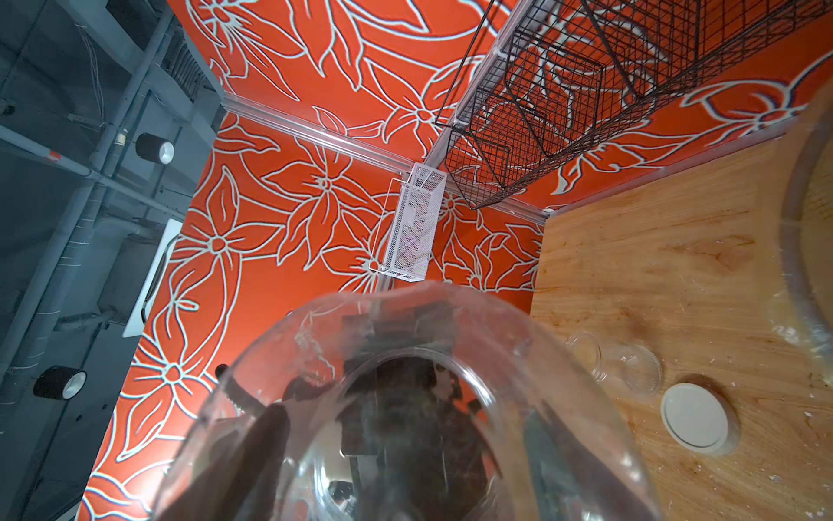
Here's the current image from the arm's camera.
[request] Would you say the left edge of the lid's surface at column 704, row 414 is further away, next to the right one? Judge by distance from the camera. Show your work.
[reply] Normal (right, down, forward): (-0.95, -0.24, -0.19)
Result: Yes.
